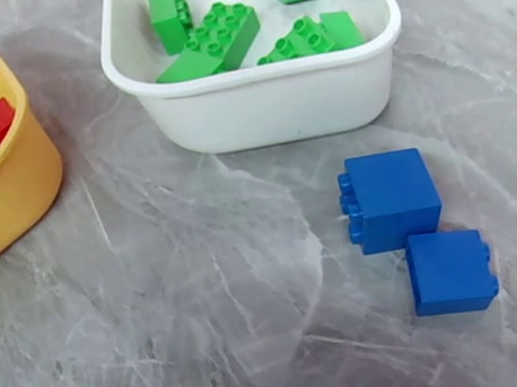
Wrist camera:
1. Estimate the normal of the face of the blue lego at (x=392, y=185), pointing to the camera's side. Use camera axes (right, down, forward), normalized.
[-0.18, -0.56, -0.81]
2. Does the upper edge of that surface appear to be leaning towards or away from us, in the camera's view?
Away
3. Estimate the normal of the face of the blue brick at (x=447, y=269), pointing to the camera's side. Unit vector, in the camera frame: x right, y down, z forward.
[-0.17, -0.56, -0.81]
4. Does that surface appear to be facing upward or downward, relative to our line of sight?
Up
